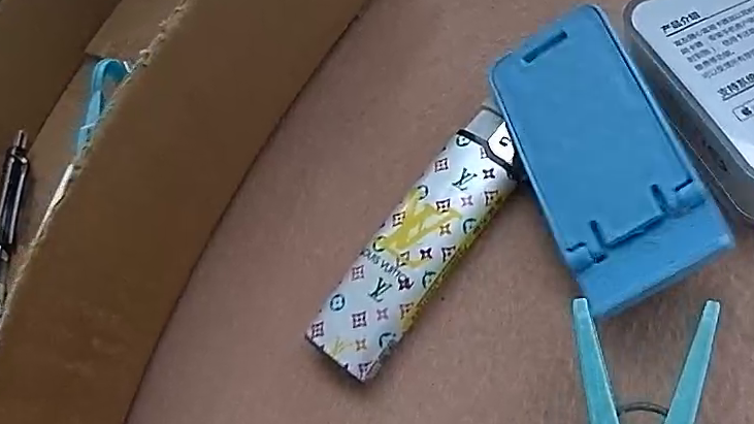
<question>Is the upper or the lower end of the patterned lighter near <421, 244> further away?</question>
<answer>The upper end</answer>
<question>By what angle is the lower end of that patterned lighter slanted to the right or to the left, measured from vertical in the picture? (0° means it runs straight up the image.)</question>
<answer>To the left by 36°</answer>
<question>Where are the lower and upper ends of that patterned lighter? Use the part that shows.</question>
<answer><335, 366> and <512, 126></answer>
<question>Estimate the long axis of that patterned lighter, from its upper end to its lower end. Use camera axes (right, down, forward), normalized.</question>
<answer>[-0.61, 0.78, -0.13]</answer>
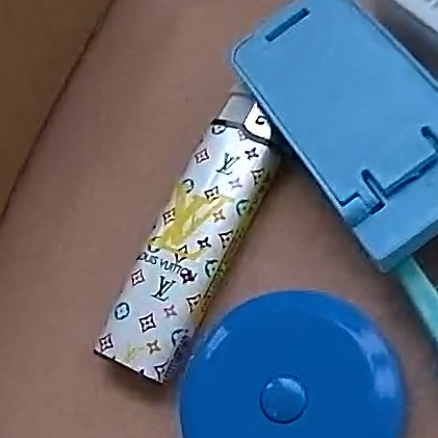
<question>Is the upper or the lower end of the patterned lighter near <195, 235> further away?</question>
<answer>The upper end</answer>
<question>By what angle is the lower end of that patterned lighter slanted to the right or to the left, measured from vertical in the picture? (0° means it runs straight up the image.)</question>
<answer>To the left by 26°</answer>
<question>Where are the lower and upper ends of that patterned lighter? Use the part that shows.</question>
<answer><133, 372> and <263, 102></answer>
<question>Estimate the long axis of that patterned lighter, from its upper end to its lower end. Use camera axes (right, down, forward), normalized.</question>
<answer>[-0.42, 0.87, -0.24]</answer>
